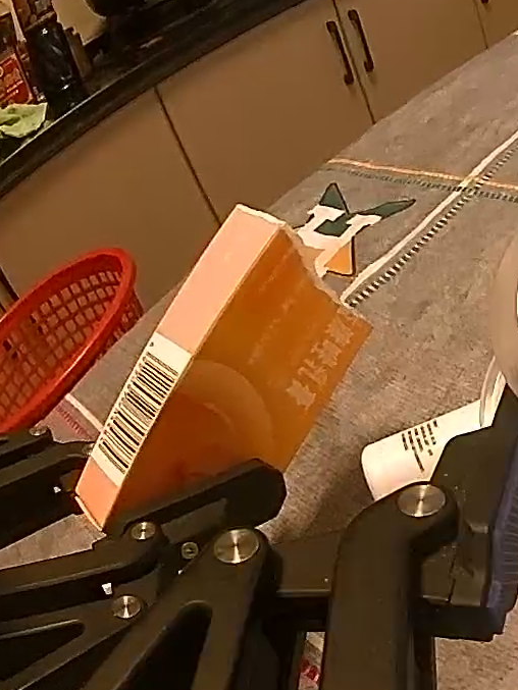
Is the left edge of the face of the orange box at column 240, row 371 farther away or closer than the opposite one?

Closer.

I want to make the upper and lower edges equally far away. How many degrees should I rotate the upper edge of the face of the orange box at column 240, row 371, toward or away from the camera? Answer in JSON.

{"turn": "away", "degrees": 15}

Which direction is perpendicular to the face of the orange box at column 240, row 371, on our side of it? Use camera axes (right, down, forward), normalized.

x=0.44, y=0.20, z=-0.87

